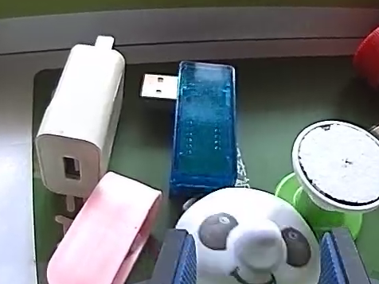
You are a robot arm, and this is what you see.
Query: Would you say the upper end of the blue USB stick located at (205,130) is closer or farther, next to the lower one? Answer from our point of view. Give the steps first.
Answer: Ends: upper (206,62); lower (204,198)
Axis, lower to upper (right, down, forward): [0.03, -0.83, 0.56]
Result: Farther.
